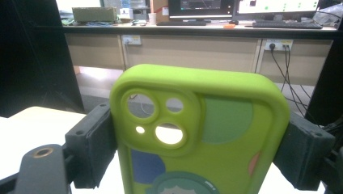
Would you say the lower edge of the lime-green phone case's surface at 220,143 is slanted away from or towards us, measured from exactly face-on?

away from us

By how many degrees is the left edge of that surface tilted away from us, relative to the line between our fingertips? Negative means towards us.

8

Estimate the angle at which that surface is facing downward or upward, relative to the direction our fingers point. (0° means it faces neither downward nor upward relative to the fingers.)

downward by 4°

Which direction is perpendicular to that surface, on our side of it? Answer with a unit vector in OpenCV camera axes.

x=-0.14, y=0.37, z=-0.92

